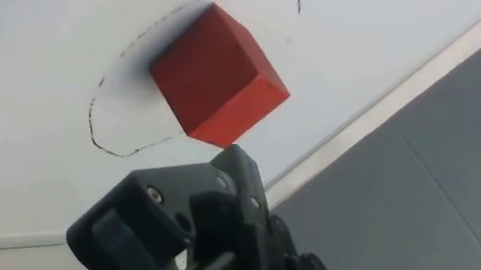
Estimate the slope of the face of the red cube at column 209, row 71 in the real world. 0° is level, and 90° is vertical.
89°
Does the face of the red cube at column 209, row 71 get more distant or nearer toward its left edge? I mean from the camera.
more distant
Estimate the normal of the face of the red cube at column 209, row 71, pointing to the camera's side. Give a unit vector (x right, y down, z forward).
x=-0.51, y=-0.06, z=-0.86
